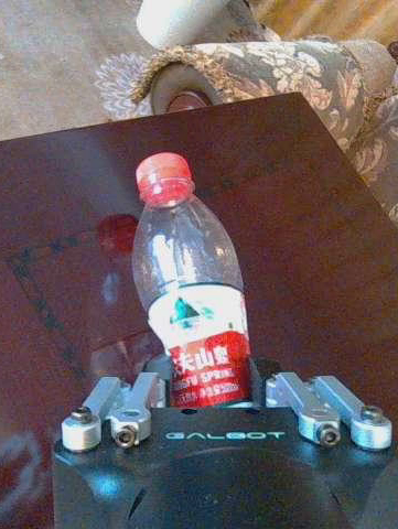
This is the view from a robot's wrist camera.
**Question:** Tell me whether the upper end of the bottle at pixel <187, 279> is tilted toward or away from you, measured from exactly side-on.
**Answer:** Away.

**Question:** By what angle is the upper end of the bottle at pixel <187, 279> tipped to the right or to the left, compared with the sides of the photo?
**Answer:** 15 deg left.

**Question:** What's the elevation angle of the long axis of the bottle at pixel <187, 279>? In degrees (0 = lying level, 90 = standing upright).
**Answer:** 5 deg.

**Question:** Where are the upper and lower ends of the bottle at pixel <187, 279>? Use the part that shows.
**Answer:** <155, 155> and <220, 406>

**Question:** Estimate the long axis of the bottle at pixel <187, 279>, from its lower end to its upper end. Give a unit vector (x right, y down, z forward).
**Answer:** x=-0.24, y=-0.85, z=0.46

